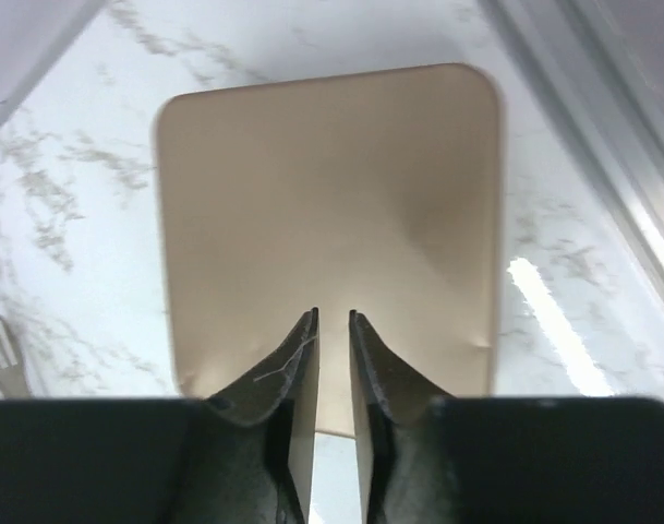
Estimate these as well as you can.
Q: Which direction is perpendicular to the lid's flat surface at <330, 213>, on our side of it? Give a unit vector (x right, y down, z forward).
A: x=-0.35, y=0.16, z=-0.92
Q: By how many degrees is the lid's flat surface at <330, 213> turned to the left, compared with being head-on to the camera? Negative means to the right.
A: 21
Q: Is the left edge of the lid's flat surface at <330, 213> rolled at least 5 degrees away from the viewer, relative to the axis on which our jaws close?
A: yes
